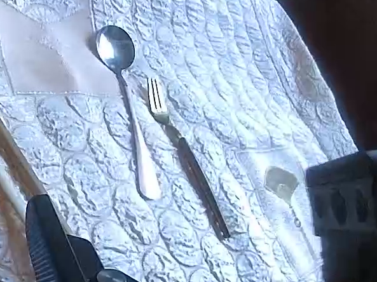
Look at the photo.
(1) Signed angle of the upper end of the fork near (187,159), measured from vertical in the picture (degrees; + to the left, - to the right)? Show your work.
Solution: Ends: upper (143,82); lower (226,238)
Result: 28
